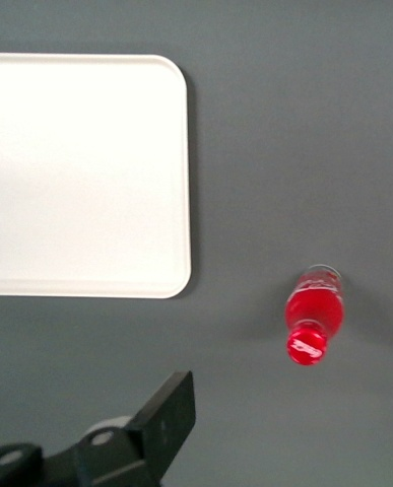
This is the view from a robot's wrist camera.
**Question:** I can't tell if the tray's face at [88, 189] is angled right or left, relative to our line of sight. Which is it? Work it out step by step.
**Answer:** Normal (right, down, forward): x=-0.31, y=0.14, z=-0.94
Result: Left

